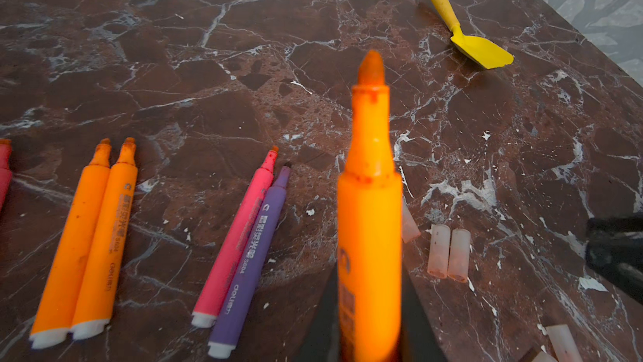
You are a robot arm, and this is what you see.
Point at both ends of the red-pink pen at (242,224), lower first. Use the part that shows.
(198,327) and (275,146)

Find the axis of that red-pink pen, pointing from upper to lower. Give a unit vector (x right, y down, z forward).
(-0.24, 0.87, -0.44)

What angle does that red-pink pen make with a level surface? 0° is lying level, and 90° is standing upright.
0°

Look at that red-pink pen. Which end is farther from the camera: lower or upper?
upper

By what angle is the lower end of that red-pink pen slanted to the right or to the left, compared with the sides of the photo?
left by 23°

